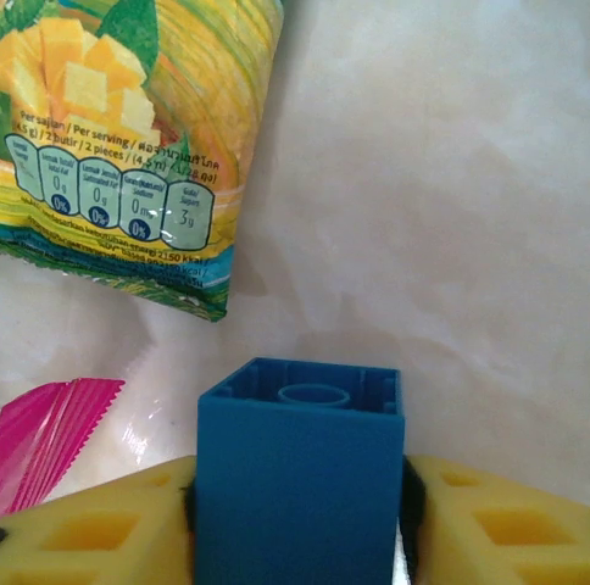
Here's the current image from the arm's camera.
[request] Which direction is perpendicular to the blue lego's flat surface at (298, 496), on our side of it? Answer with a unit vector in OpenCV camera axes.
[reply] [-0.15, 0.06, -0.99]
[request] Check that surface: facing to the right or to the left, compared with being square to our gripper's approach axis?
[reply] Left
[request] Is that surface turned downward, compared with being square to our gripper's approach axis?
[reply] No
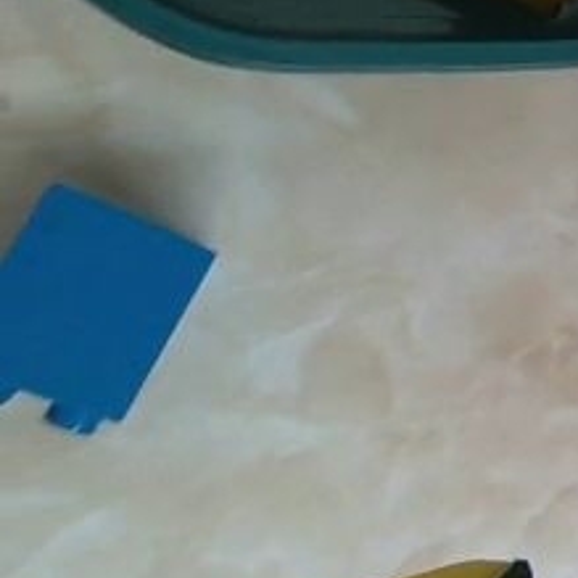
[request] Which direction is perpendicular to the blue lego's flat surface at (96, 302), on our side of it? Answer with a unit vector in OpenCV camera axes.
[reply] [0.12, -0.01, -0.99]
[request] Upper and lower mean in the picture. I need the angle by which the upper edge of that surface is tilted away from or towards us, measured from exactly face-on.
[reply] 0 deg
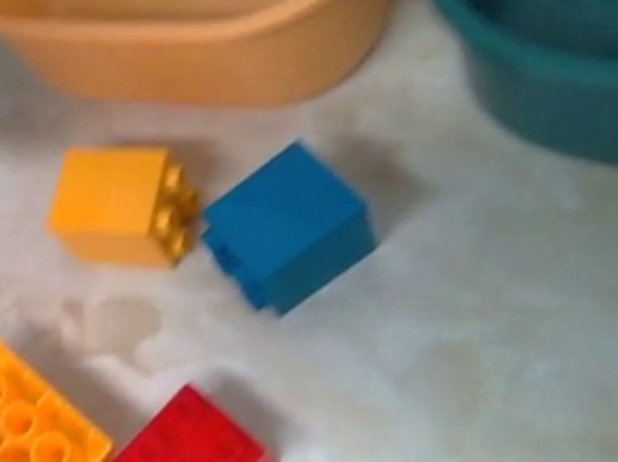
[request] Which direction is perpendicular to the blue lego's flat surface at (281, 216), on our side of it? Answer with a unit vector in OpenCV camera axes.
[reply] [-0.15, -0.42, -0.89]
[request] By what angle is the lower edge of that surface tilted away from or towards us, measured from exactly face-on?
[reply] Towards by 26 deg
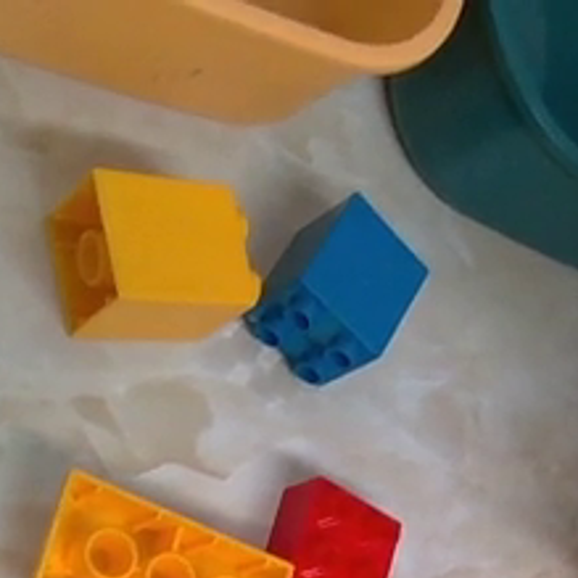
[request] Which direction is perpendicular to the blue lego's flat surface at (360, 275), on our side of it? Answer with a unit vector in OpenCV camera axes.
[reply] [0.54, -0.34, -0.77]
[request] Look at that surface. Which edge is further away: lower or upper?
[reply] Upper
